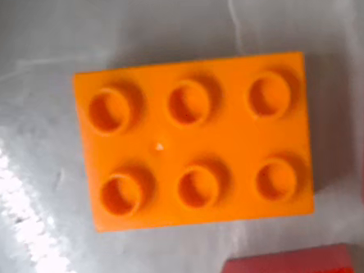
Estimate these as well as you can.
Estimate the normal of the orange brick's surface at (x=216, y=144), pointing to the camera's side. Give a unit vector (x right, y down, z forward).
x=-0.18, y=0.03, z=-0.98
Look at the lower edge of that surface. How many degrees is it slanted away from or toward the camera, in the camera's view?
3 deg away from the camera.
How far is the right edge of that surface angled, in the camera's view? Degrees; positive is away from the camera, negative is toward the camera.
-7
